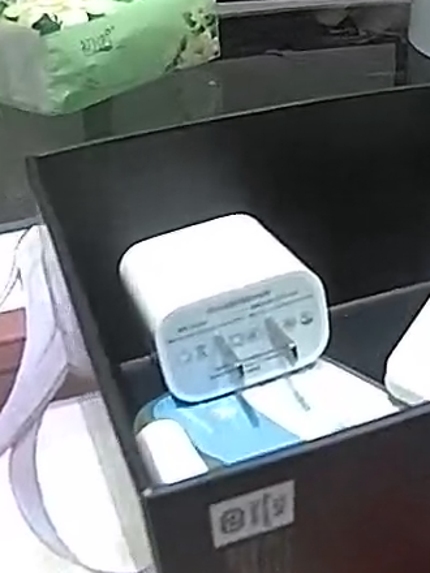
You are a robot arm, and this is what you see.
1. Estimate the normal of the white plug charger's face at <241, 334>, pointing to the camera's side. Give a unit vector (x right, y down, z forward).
[0.29, 0.36, -0.89]
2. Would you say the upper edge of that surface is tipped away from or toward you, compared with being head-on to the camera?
Toward me.
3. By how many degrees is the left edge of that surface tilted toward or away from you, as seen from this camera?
Toward me by 20 deg.
